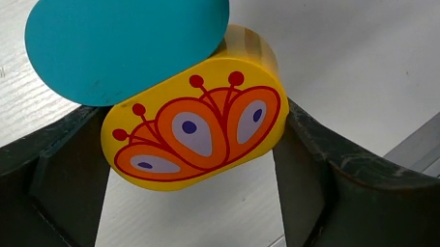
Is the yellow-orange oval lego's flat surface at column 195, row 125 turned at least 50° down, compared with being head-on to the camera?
nope
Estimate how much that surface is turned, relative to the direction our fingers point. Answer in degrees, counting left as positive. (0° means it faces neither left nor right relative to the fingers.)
-2
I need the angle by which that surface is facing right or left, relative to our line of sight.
0°
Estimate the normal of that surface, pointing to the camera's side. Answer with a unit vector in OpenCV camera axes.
(0.05, 0.60, -0.80)
